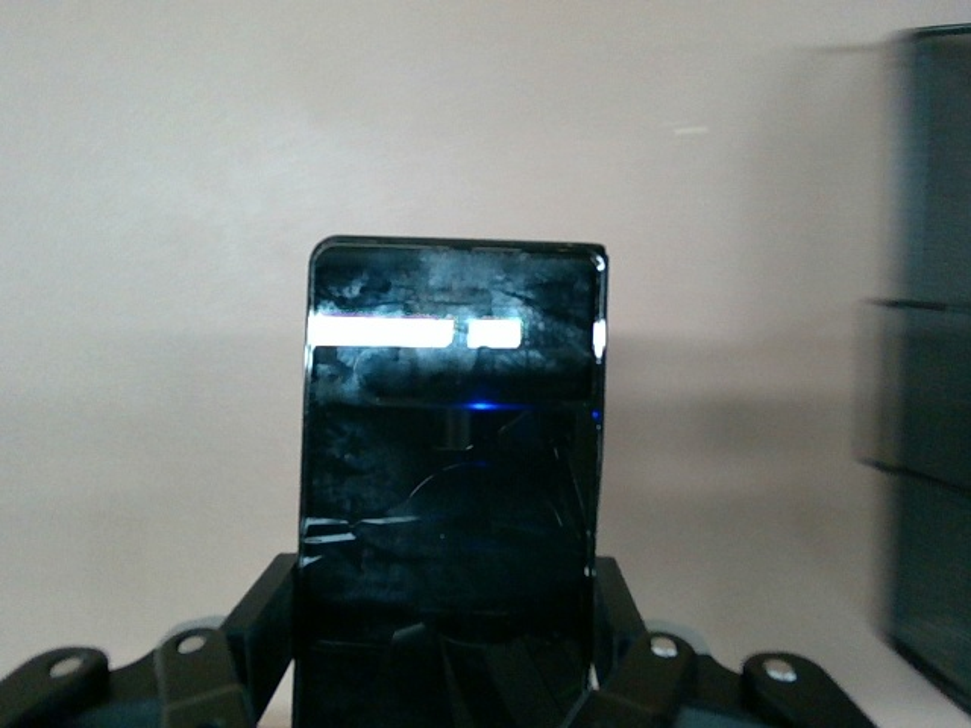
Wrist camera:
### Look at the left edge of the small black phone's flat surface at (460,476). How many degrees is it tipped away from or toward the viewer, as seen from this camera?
4 degrees away

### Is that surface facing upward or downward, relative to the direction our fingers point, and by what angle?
6 degrees up

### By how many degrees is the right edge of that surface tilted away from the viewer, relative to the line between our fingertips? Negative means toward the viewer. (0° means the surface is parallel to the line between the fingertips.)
-2

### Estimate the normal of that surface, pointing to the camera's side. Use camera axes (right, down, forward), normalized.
(-0.03, 0.00, -1.00)

